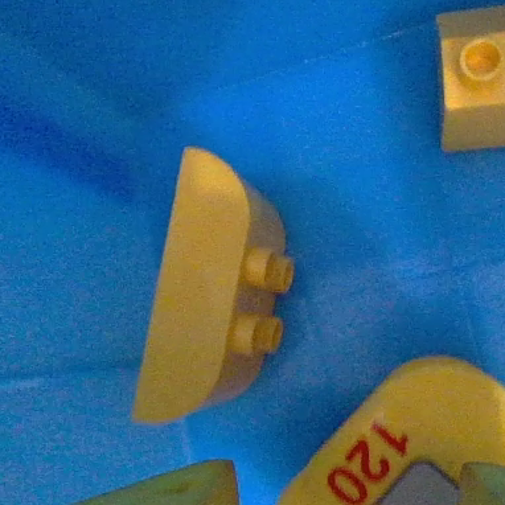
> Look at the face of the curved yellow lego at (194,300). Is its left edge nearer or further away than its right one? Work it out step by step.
Normal (right, down, forward): [-0.29, -0.08, -0.95]
Result: further away
